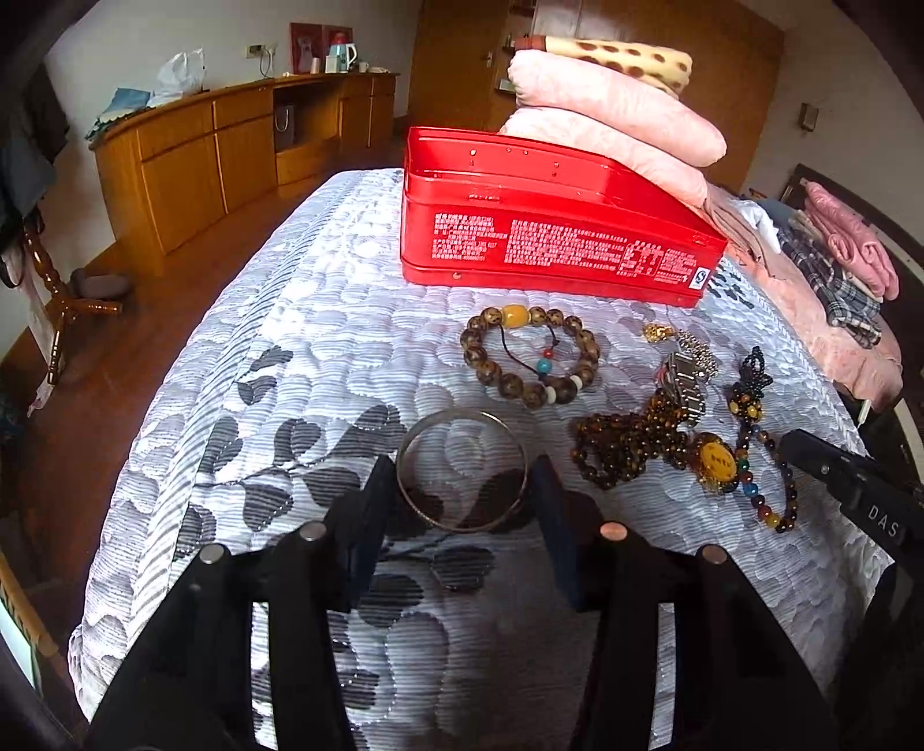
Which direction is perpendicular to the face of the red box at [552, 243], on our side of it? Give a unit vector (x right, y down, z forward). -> (0.12, 0.74, -0.66)
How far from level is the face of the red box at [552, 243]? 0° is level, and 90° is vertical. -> 90°
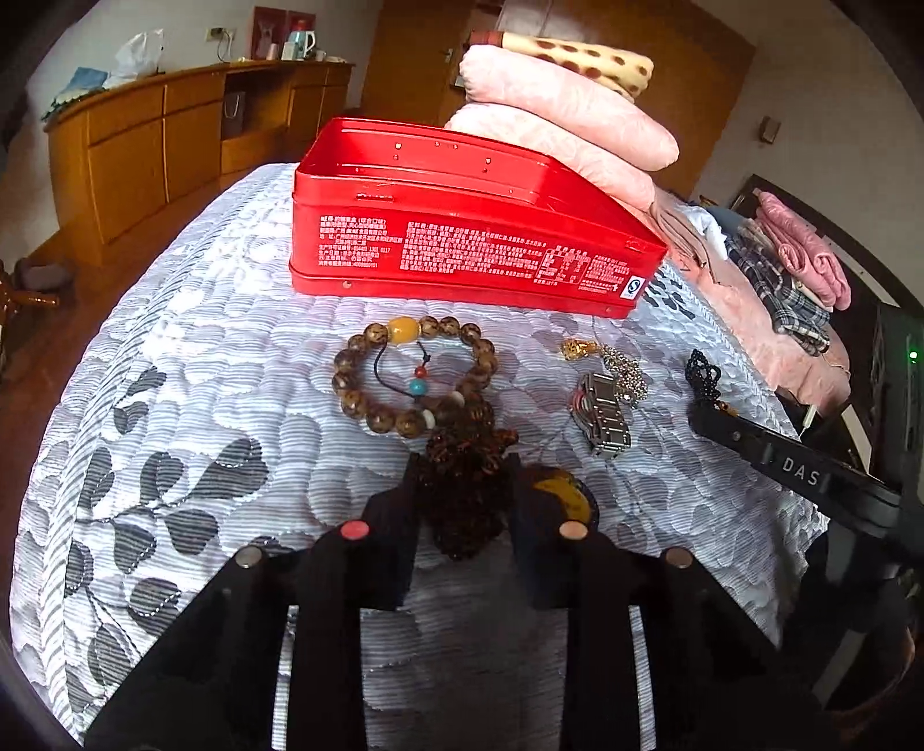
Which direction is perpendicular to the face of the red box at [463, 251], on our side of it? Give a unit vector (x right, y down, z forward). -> (0.22, 0.75, -0.62)
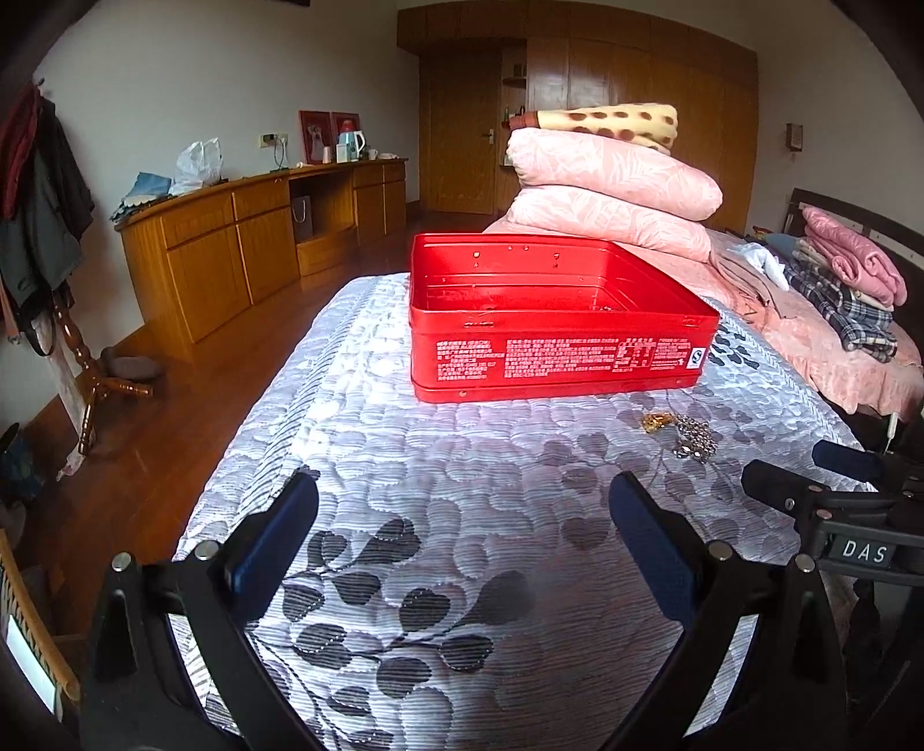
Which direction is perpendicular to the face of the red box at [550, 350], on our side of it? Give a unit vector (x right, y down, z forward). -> (0.10, 0.57, -0.82)
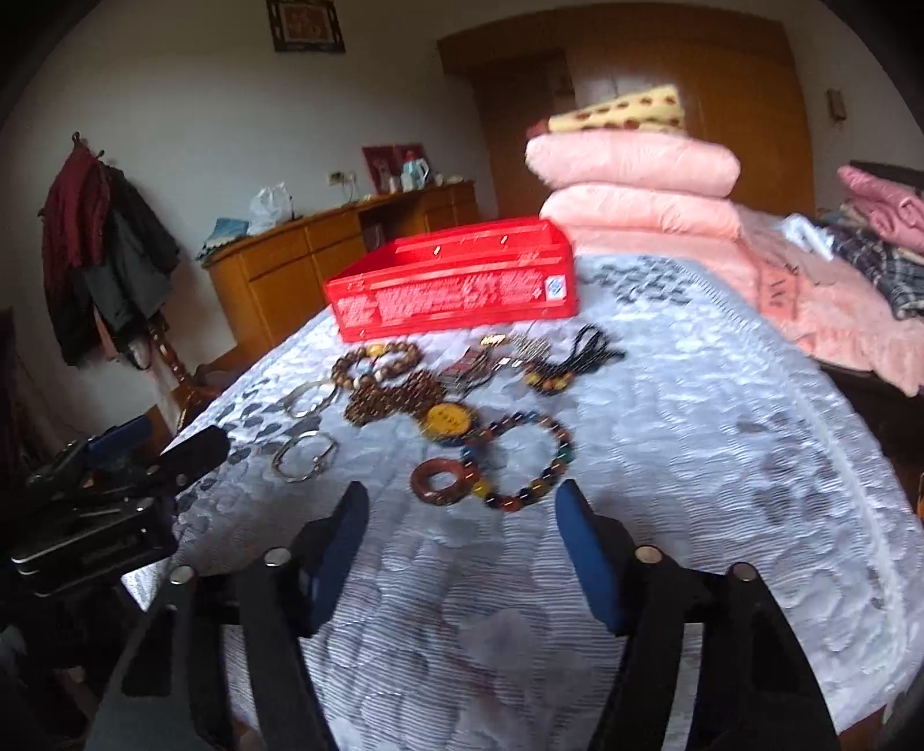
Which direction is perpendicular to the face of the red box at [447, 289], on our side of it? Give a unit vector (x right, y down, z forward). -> (-0.13, 0.52, -0.85)
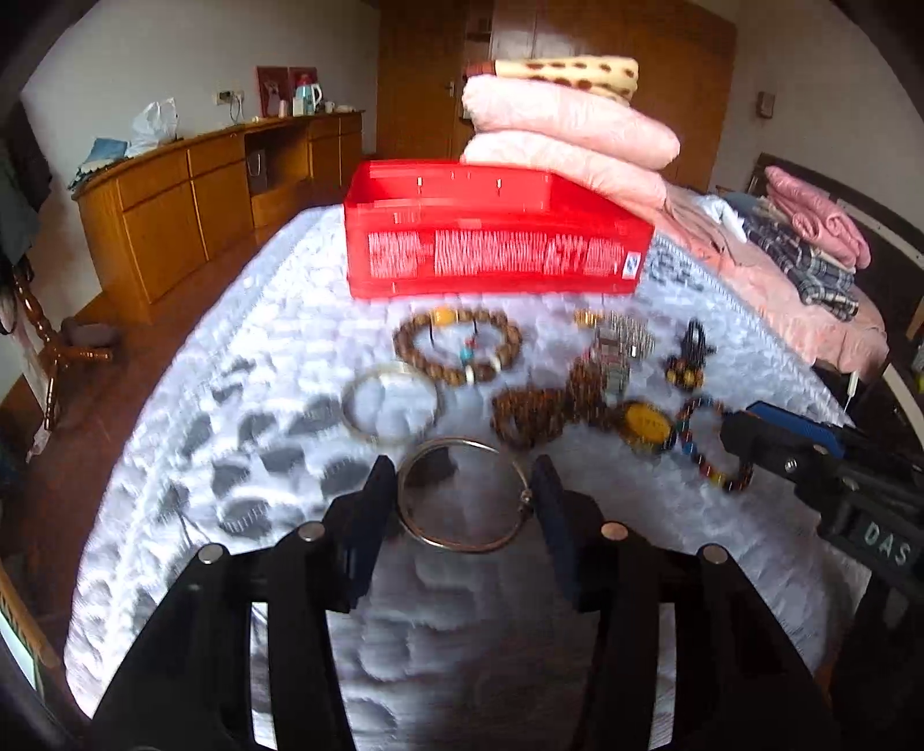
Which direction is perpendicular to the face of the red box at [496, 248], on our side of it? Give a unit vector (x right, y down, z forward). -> (0.20, 0.66, -0.72)
